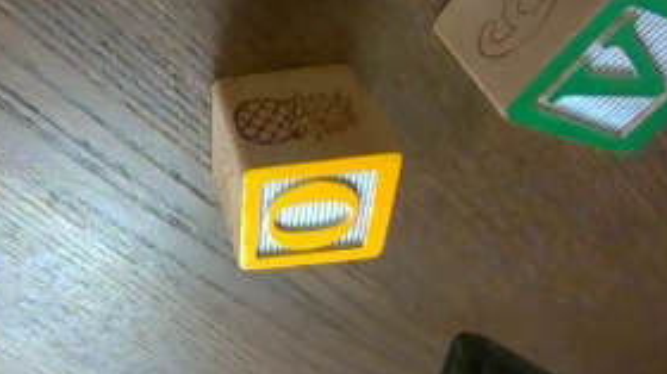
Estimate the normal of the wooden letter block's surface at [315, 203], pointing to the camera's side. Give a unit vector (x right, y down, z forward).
[0.30, 0.68, -0.67]
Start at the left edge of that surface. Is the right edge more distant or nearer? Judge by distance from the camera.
More distant
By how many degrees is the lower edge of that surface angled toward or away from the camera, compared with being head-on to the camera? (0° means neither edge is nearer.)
Away by 46 degrees
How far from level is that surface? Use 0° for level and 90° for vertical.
1 degree
